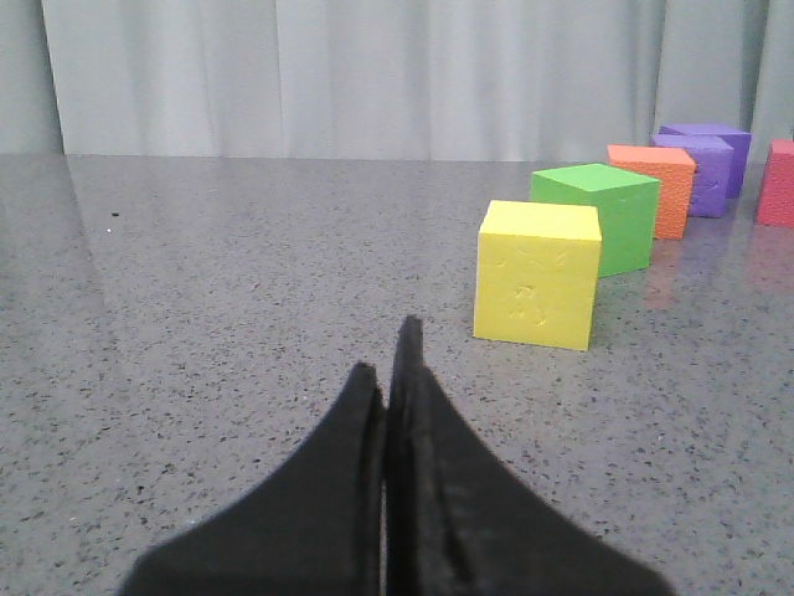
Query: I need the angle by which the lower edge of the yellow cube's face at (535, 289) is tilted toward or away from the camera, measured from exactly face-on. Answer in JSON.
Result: {"direction": "away", "degrees": 24}
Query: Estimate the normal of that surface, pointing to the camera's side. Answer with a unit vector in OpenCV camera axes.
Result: [-0.26, 0.42, -0.87]
